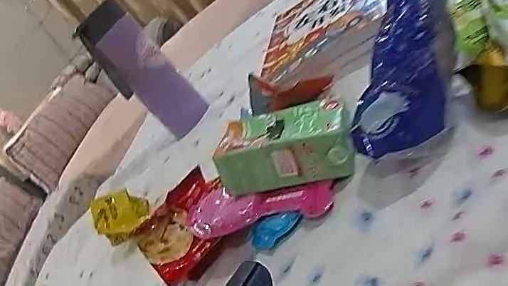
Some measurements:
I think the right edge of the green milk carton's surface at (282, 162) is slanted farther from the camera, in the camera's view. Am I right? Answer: no
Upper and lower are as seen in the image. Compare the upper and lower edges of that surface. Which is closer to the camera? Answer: the upper edge
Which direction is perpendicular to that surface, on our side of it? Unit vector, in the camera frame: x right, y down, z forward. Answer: x=-0.22, y=0.50, z=-0.84
